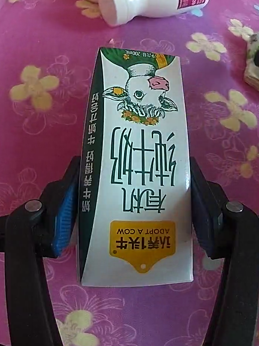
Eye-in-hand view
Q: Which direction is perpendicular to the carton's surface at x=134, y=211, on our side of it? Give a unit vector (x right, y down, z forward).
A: (0.14, -0.14, -0.98)
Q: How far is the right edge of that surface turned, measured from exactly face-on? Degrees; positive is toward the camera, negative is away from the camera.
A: -9
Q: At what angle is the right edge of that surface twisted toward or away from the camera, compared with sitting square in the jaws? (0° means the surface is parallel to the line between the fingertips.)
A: Away from the camera by 8°.
